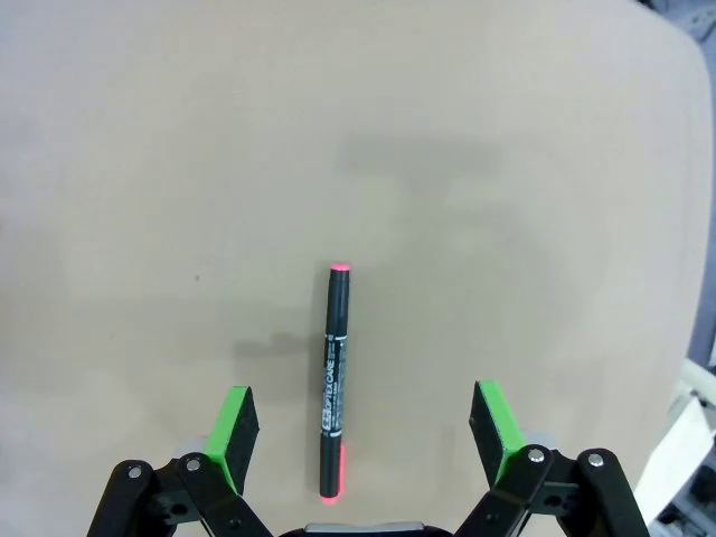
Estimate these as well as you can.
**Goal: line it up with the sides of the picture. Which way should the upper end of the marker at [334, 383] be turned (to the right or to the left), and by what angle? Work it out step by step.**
Ends: upper [339, 263]; lower [330, 504]
Result: Turn it to the left by 2 degrees

